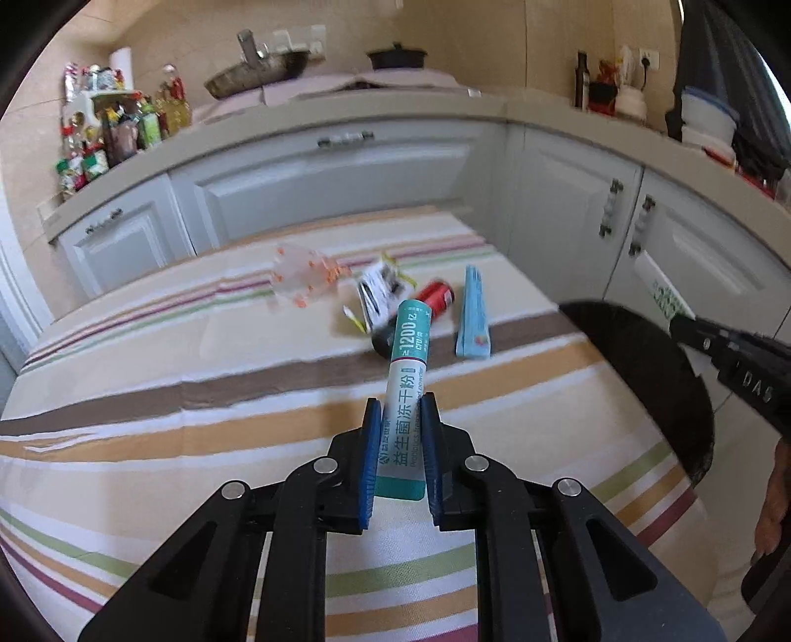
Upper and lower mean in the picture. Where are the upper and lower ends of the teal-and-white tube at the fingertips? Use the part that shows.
(x=412, y=299) and (x=396, y=499)
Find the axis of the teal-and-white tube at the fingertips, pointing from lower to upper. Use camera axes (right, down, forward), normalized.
[0.09, -0.83, 0.56]
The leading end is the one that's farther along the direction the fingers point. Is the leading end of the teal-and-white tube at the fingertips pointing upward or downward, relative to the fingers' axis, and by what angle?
43° up.
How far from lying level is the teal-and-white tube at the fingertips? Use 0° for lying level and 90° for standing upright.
14°.
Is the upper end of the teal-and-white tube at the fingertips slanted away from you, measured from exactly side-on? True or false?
True.
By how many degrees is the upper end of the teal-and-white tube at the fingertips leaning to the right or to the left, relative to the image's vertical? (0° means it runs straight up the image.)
4° right.
